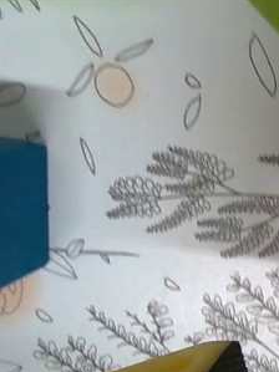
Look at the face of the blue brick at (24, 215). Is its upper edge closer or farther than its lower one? Closer.
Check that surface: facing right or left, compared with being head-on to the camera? Right.
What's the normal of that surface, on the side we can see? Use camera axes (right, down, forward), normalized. (0.82, 0.18, -0.54)
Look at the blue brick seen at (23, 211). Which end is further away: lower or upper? Lower.
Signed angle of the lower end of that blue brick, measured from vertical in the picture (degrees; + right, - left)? 2
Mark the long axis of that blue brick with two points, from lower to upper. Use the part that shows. (25, 285) and (21, 139)
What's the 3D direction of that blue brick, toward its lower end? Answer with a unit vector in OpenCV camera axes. (-0.02, 0.96, 0.29)
